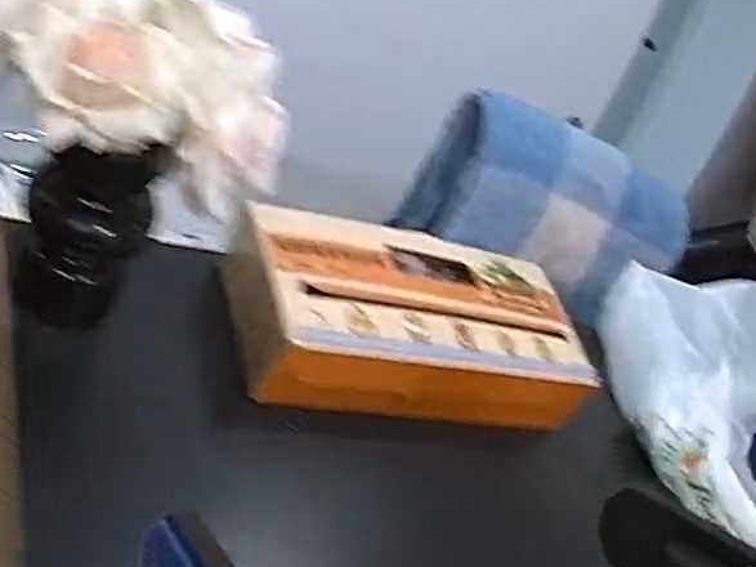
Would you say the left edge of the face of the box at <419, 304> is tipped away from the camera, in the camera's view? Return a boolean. false
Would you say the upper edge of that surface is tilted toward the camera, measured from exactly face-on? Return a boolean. false
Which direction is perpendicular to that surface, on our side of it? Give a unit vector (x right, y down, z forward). [0.49, -0.67, -0.56]
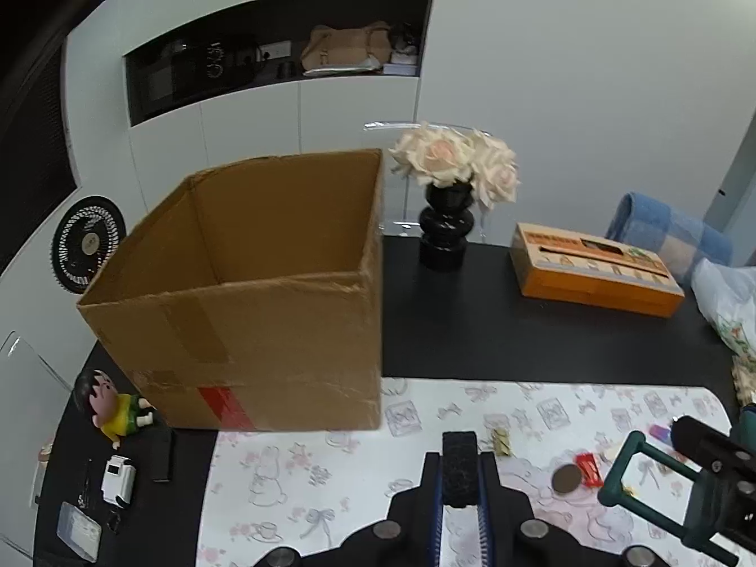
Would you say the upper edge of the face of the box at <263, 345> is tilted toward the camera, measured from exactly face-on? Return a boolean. true
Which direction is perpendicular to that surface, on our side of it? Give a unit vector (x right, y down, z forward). [-0.02, 0.64, -0.76]
